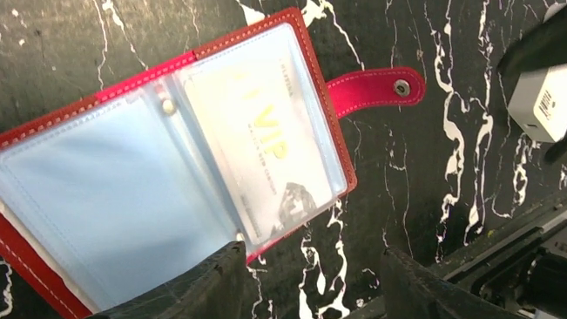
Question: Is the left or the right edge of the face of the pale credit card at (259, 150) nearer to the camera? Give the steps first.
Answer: Normal (right, down, forward): [0.47, 0.13, -0.87]
Result: the left edge

